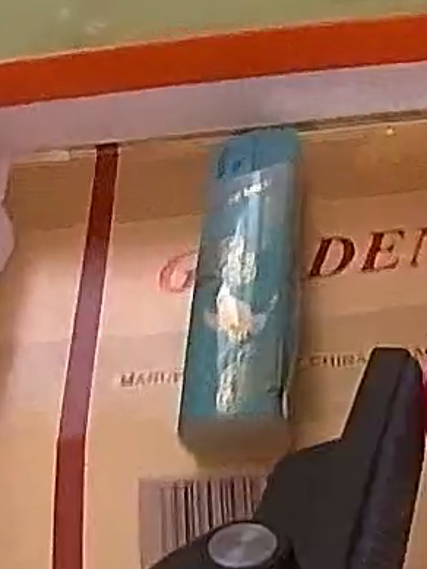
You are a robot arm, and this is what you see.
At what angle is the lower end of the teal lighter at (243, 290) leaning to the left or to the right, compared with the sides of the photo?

5 degrees left

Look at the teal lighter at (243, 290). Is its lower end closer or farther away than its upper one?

closer

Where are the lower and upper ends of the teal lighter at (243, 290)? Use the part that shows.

(233, 455) and (261, 125)

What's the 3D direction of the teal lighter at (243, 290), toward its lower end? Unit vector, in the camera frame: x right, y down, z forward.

[-0.10, 0.79, -0.61]

